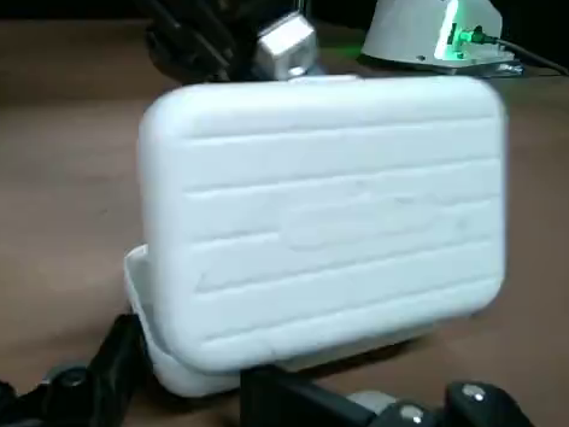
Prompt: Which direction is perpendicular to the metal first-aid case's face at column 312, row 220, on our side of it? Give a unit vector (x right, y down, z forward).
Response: [0.40, 0.15, -0.90]

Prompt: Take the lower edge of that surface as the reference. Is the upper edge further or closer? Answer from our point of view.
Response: Closer

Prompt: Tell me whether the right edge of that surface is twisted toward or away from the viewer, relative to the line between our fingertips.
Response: Away

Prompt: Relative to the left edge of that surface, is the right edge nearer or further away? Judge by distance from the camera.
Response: Further away

